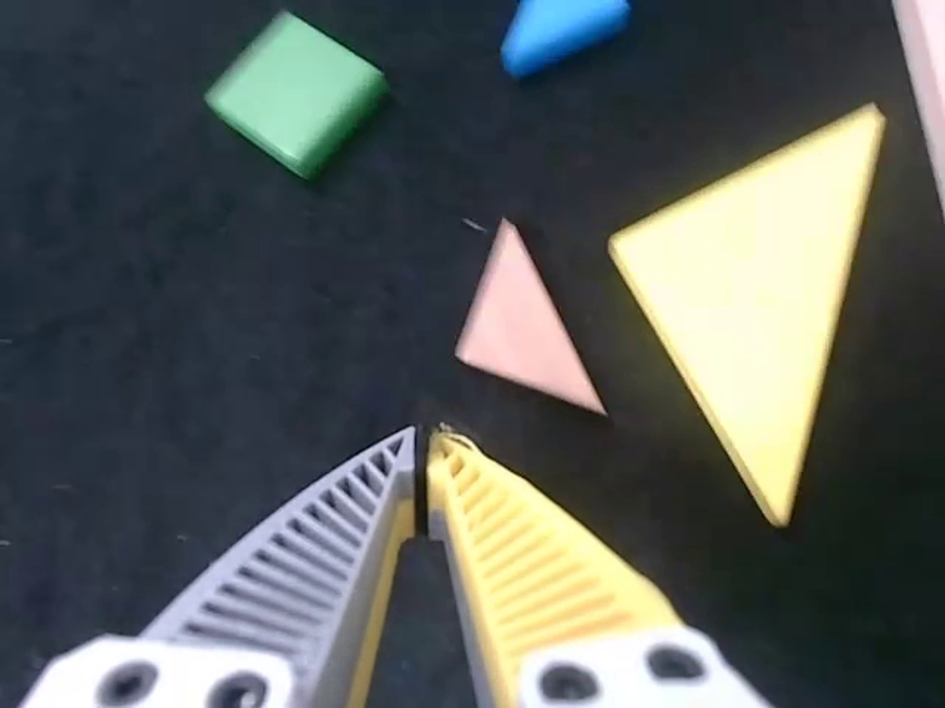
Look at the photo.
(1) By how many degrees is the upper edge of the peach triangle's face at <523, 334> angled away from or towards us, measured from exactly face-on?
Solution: away by 16°
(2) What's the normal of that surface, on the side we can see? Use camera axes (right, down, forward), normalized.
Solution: [-0.14, -0.24, -0.96]
